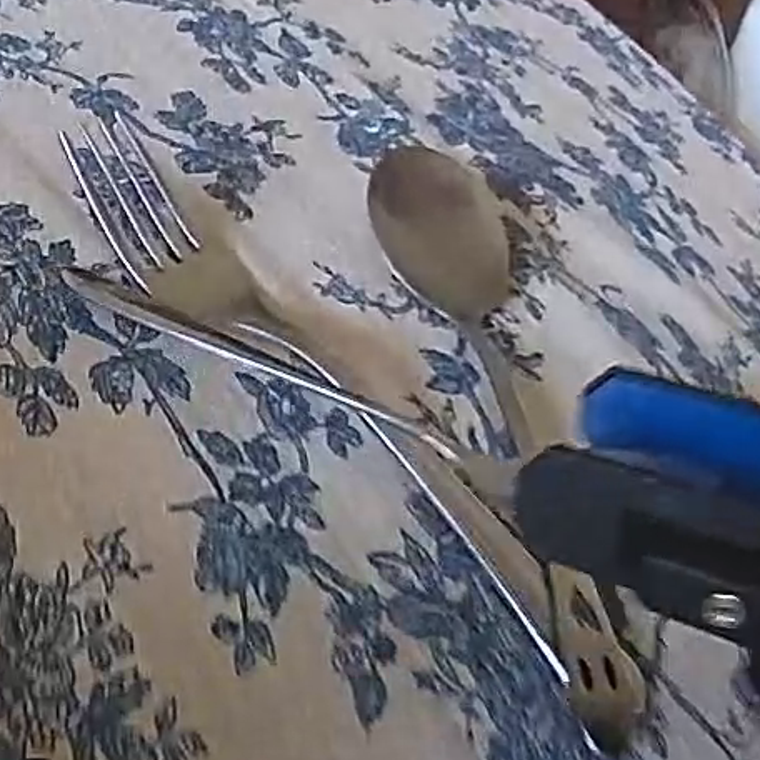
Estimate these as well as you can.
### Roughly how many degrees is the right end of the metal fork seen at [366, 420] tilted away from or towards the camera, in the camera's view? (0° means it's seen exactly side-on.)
towards by 14°

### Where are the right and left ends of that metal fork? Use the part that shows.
[648, 719] and [46, 157]

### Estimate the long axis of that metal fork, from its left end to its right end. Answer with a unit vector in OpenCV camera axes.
[0.74, 0.63, -0.22]

